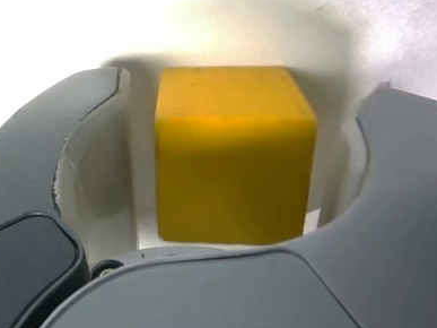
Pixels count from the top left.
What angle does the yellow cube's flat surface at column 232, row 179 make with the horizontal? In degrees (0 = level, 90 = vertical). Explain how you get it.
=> Normal (right, down, forward): (0.05, 0.42, -0.90)
Up: (0.06, 0.51, -0.86)
Result: 6°
